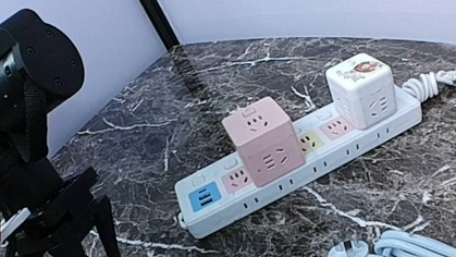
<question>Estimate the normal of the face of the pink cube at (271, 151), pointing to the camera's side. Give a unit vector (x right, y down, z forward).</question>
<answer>[0.27, 0.45, -0.85]</answer>
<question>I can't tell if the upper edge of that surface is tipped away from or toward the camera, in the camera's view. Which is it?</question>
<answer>toward the camera</answer>
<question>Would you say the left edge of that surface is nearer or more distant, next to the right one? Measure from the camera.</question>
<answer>nearer</answer>
